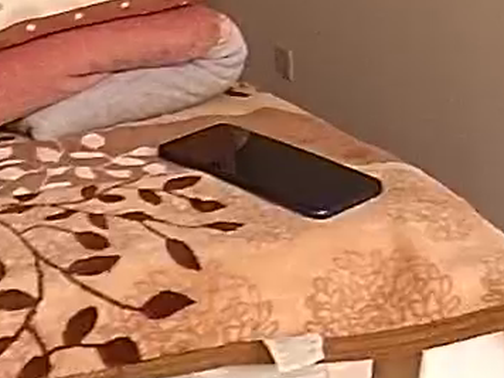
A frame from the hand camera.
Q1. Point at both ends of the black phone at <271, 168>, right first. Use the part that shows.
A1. <378, 208> and <161, 134>

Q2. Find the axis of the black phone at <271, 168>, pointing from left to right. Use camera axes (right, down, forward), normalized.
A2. (0.79, 0.24, -0.57)

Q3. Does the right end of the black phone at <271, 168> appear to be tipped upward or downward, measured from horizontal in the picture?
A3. Down

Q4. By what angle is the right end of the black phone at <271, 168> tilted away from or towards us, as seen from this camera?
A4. Towards by 34°

